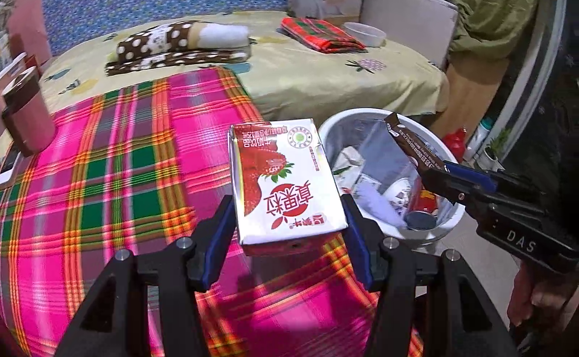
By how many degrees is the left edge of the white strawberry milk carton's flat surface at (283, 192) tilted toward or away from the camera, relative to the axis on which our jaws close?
toward the camera by 4°
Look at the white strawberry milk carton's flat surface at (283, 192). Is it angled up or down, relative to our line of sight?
up
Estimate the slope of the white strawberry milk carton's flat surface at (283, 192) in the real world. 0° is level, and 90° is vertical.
7°
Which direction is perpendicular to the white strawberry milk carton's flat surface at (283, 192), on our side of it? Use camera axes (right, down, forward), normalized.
(0.10, -0.52, -0.85)
